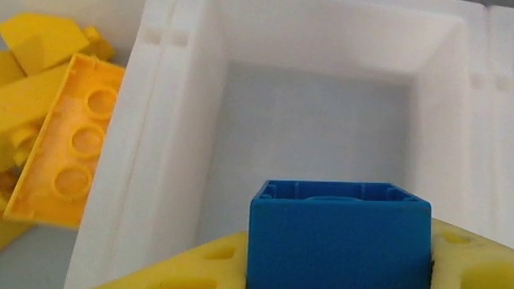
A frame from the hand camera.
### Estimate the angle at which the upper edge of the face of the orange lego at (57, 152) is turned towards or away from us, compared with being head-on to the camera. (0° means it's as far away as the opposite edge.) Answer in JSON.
{"direction": "away", "degrees": 9}

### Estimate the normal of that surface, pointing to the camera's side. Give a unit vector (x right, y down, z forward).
x=0.15, y=-0.16, z=-0.98

